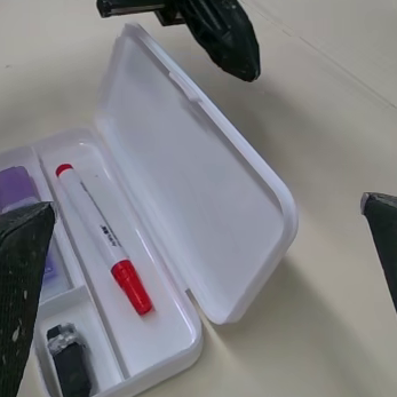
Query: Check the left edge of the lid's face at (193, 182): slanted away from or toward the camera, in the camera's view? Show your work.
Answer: Normal (right, down, forward): (-0.82, 0.14, -0.55)
Result: away
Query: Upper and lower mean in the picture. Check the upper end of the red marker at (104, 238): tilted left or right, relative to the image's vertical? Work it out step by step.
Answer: Ends: upper (61, 165); lower (148, 312)
Result: left
